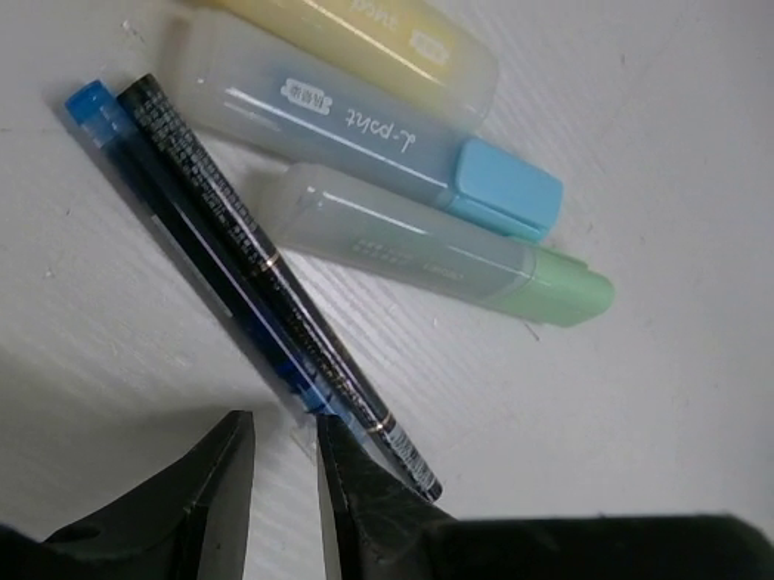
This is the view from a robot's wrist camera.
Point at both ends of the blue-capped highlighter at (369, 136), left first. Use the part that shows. (174, 56) and (558, 215)
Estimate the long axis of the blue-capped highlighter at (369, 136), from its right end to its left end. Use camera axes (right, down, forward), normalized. x=-0.81, y=-0.23, z=-0.54
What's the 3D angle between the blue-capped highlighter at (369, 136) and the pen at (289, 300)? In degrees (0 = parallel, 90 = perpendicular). 37 degrees
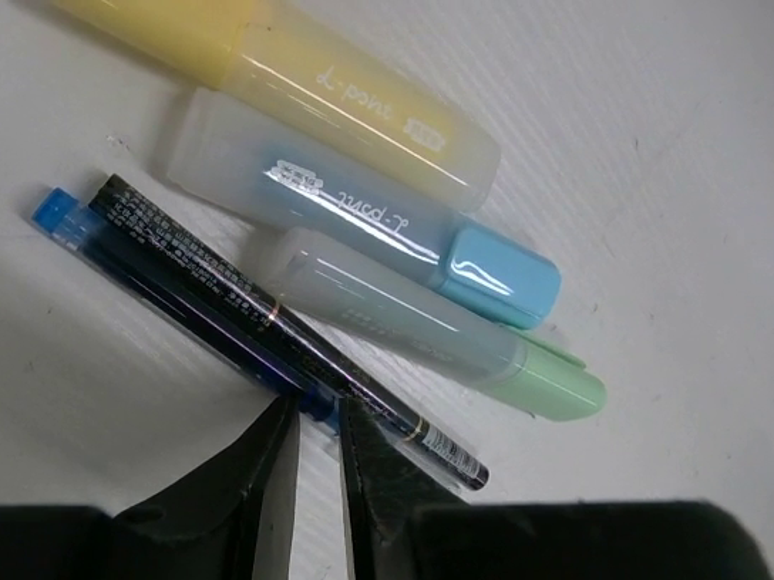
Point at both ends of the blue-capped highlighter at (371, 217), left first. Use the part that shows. (182, 127) and (553, 304)
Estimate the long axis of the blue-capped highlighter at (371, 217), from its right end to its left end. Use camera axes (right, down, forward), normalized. x=-0.83, y=-0.35, z=-0.44
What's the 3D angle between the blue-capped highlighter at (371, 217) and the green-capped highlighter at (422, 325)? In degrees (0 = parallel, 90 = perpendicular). 4 degrees
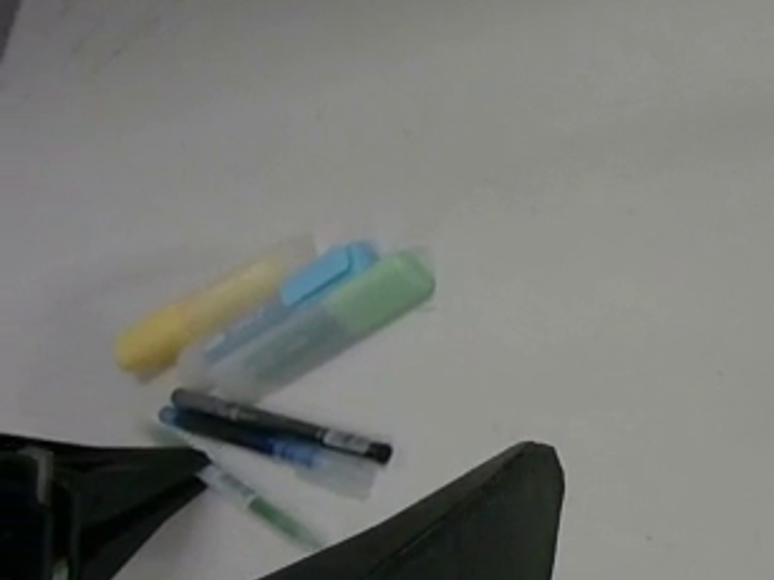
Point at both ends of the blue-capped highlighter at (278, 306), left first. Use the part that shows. (177, 376) and (372, 242)
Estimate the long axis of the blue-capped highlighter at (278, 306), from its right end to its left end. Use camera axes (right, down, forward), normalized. x=-0.69, y=0.50, z=0.53
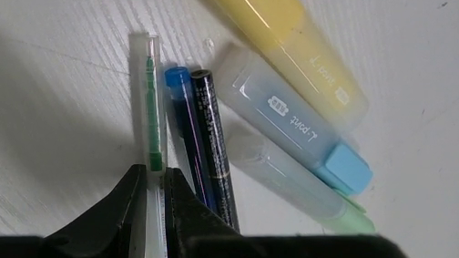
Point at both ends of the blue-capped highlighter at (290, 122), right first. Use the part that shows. (364, 188) and (222, 62)
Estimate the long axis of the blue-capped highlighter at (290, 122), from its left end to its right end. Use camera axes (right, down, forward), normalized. x=0.64, y=0.49, z=0.59
